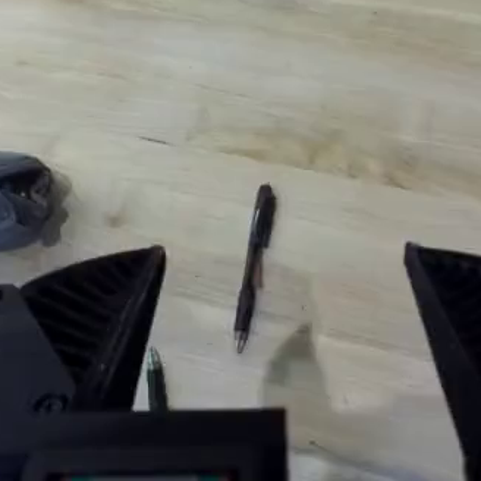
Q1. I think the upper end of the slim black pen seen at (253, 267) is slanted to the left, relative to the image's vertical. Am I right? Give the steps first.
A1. Ends: upper (269, 185); lower (237, 352)
Result: No.

